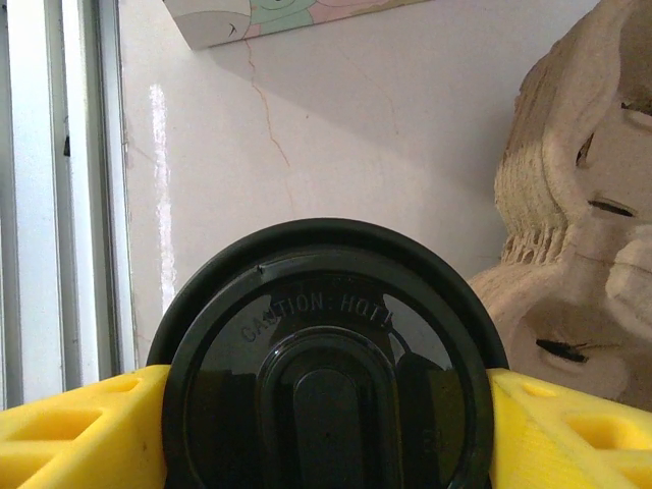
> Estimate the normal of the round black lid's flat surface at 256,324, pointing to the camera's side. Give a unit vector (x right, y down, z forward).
x=0.00, y=-0.08, z=-1.00
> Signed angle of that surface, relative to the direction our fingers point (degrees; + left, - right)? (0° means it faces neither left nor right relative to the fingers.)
0
